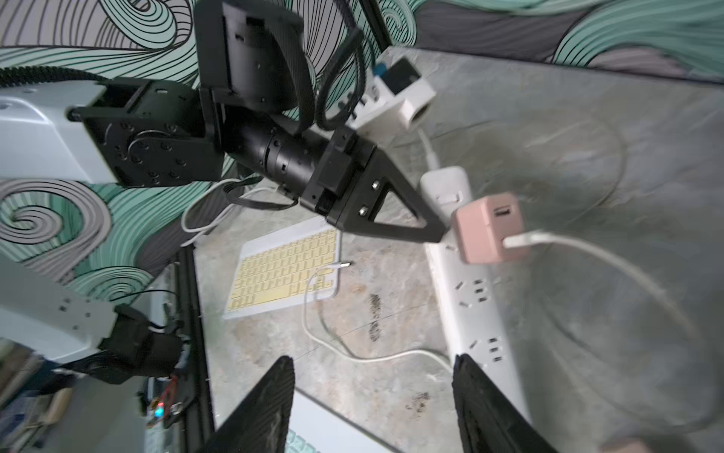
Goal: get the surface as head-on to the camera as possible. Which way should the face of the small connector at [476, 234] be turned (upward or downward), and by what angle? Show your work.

Normal (right, down, forward): [-0.82, 0.17, -0.54]
Result: Turn it 13° up

